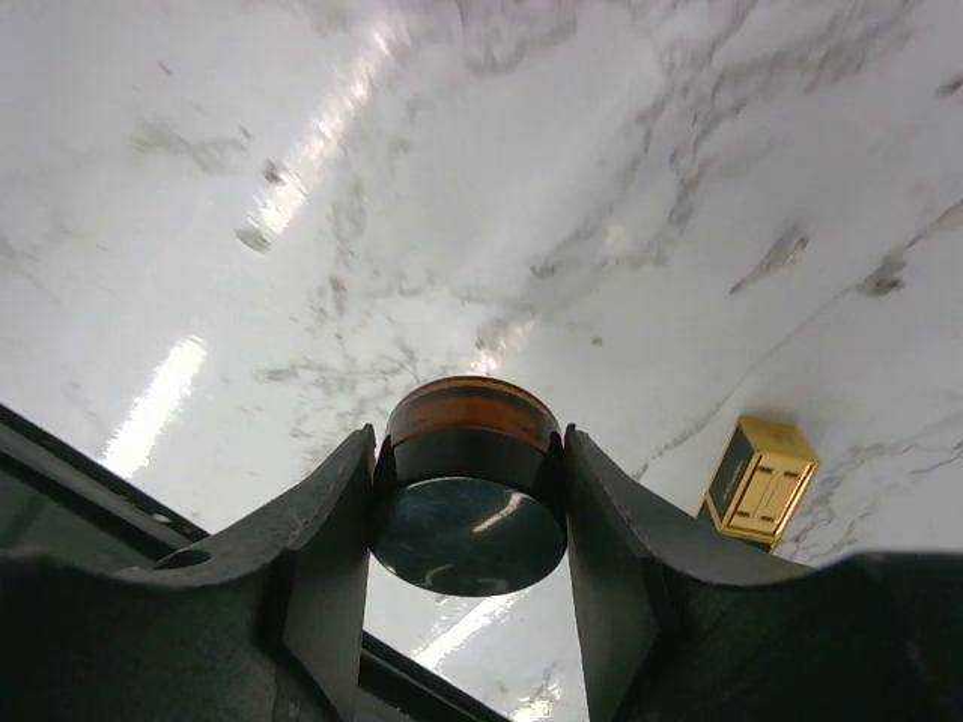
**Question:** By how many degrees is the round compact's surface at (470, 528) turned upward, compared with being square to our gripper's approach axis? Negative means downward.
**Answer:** 16

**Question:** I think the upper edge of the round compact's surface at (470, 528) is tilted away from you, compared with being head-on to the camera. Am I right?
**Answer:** no

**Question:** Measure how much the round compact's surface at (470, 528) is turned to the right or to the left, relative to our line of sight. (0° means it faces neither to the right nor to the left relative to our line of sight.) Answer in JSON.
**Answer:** {"direction": "left", "degrees": 3}

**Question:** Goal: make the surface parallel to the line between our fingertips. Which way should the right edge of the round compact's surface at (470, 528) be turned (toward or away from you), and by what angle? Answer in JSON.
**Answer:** {"turn": "away", "degrees": 2}

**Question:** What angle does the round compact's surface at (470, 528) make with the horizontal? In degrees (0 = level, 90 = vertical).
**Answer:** 9°

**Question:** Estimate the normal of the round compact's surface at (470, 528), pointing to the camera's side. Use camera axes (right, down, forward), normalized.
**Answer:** (-0.02, 0.55, -0.84)

